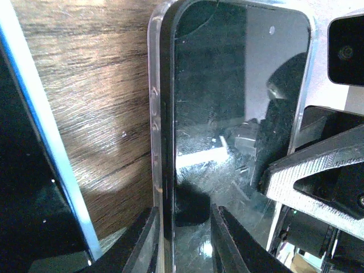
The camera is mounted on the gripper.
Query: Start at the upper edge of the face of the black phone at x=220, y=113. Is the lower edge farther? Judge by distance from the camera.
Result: Yes.
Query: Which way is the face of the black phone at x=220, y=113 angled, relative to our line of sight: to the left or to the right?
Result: To the right.
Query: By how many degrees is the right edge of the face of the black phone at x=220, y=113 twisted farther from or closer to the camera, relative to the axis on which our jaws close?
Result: 32 degrees farther from the camera.
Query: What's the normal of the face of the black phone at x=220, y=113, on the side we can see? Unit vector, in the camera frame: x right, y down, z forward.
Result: (0.52, 0.30, -0.80)
